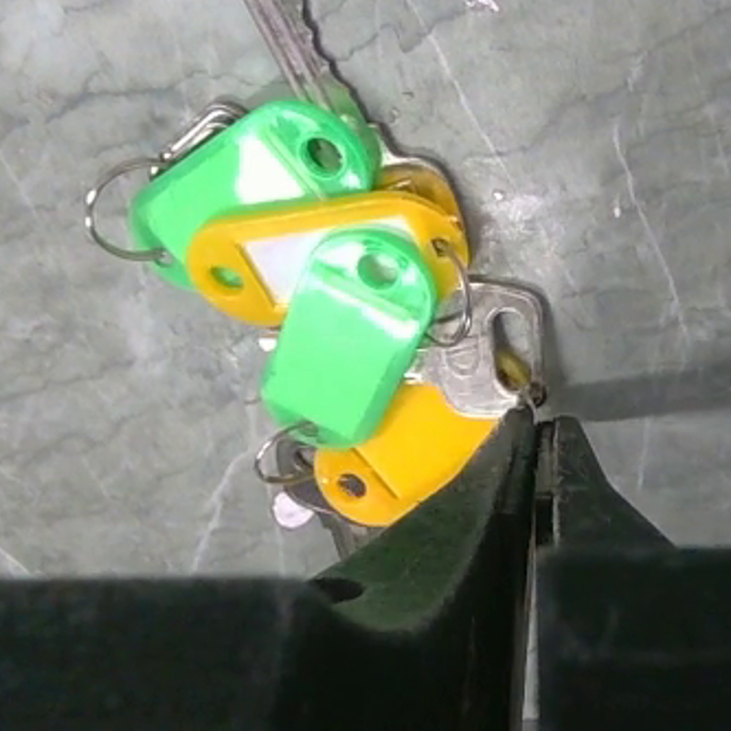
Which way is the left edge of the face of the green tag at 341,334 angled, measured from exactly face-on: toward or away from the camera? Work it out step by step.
Normal (right, down, forward): [-0.39, 0.55, -0.74]
Result: away

